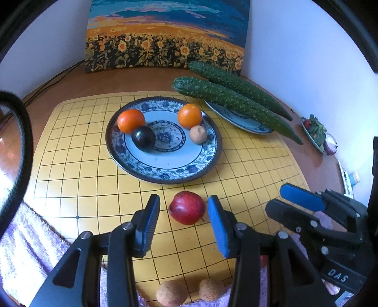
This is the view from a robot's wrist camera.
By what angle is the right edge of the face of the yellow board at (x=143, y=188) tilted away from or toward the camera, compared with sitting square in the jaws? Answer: away from the camera by 12°
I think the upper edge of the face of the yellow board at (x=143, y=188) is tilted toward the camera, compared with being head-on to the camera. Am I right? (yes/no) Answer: no
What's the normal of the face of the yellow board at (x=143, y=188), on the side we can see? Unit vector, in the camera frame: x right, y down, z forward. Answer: [0.25, -0.59, -0.77]
